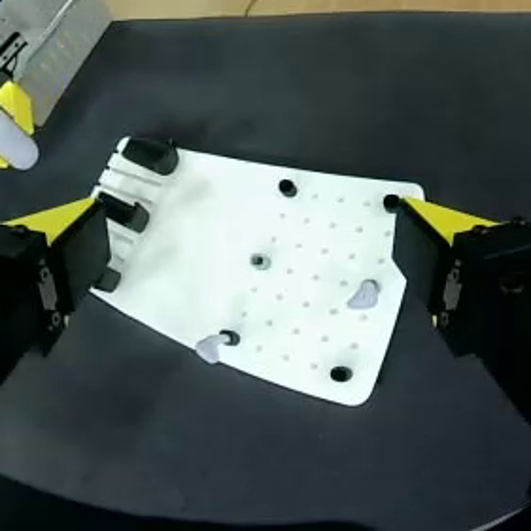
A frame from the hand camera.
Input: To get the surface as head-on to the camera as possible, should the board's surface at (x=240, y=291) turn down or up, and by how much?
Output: Turn it 12° down.
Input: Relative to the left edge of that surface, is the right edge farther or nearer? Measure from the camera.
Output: Nearer.
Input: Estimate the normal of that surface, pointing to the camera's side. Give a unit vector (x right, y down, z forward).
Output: x=-0.35, y=-0.25, z=-0.90
